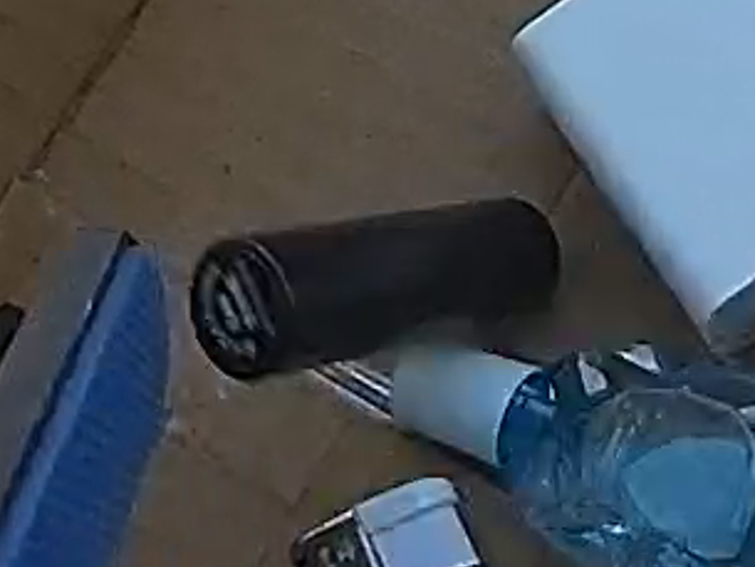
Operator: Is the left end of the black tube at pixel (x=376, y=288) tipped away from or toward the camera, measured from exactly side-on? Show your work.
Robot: Ends: left (x=191, y=328); right (x=560, y=244)
Axis, right to left (right, down, forward): (-0.61, 0.14, -0.78)
Result: toward the camera
